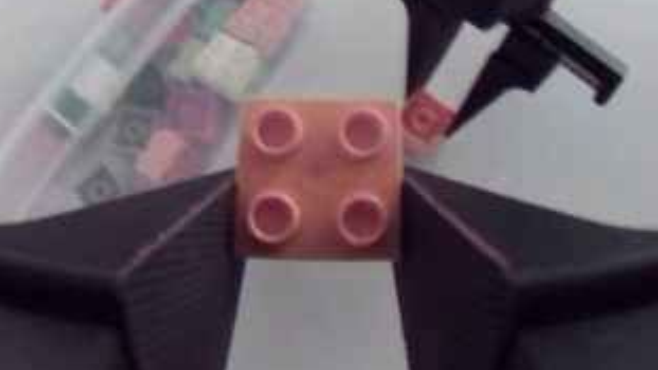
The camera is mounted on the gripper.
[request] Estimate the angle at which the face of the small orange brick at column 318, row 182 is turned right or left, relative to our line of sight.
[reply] 0 degrees
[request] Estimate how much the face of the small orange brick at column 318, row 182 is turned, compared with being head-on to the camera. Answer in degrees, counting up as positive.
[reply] 0
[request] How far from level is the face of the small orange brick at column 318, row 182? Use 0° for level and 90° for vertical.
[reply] 19 degrees
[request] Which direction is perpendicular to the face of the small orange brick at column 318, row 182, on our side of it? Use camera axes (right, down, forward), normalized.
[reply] x=0.02, y=0.01, z=-1.00
